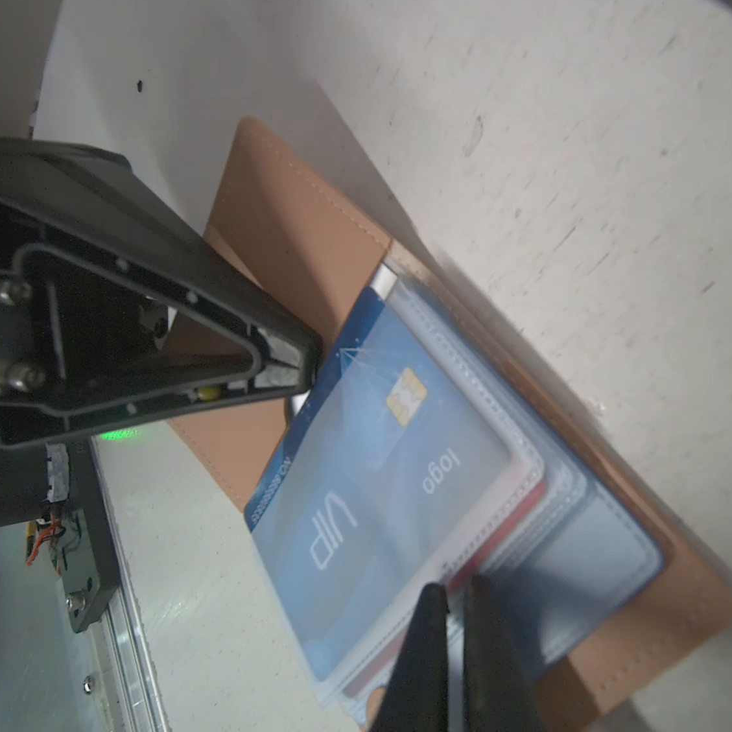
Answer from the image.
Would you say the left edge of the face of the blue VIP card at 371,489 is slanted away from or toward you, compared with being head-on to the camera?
away
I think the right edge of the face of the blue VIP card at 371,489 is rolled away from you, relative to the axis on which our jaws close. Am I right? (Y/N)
N
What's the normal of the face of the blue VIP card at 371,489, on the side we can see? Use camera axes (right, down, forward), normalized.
x=-0.66, y=0.01, z=-0.75
